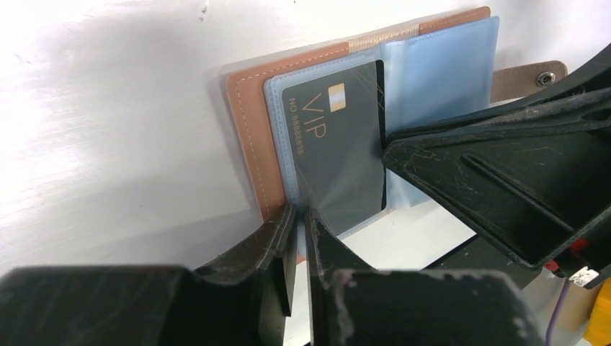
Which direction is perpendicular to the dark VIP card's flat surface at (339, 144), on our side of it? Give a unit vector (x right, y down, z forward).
[0.45, 0.34, -0.83]

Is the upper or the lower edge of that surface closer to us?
upper

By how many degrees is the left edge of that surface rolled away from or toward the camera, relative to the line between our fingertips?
toward by 28 degrees

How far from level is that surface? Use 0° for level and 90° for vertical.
4 degrees

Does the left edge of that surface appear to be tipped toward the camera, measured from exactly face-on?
yes

